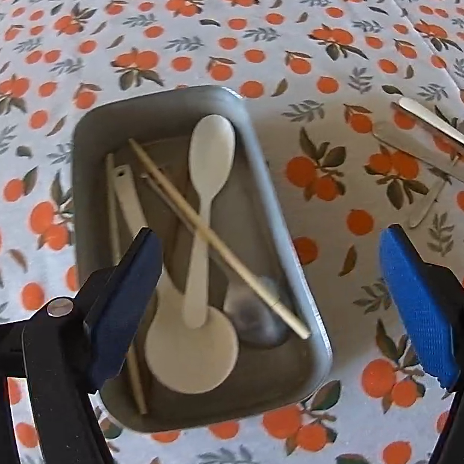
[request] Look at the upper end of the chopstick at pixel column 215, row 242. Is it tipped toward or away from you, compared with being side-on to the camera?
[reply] away
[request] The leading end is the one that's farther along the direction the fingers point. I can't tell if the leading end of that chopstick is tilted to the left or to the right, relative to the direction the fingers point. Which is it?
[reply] left
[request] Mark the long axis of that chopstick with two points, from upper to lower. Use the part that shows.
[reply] column 128, row 139 and column 308, row 337
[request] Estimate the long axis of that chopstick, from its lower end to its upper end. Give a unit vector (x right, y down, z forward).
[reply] (-0.64, -0.68, 0.36)
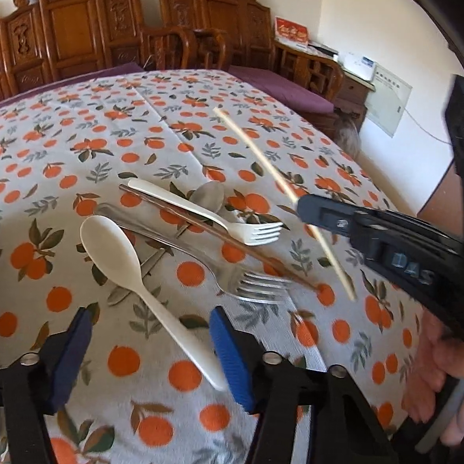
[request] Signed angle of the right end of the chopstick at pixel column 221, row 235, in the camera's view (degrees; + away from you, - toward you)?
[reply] -7
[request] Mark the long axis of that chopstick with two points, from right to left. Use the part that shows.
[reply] column 318, row 292 and column 119, row 184
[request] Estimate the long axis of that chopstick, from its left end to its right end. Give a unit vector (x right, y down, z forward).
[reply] (0.88, 0.46, -0.07)
